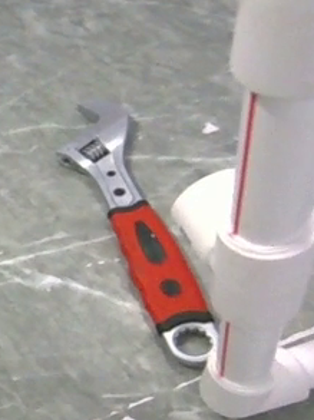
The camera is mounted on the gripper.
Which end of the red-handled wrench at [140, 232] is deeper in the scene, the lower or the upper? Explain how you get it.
Ends: lower [208, 365]; upper [76, 107]
Axis, upper to lower (right, down, forward): x=0.36, y=0.72, z=-0.59
Result: Upper.
